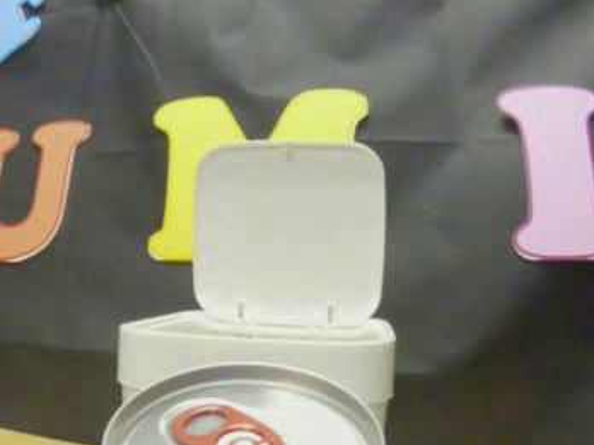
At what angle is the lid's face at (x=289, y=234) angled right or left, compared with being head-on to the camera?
9 degrees left.
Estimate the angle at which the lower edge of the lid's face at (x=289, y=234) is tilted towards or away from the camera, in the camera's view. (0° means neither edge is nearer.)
0 degrees.
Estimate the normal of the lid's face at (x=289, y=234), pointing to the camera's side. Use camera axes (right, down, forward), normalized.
(-0.14, -0.02, -0.99)
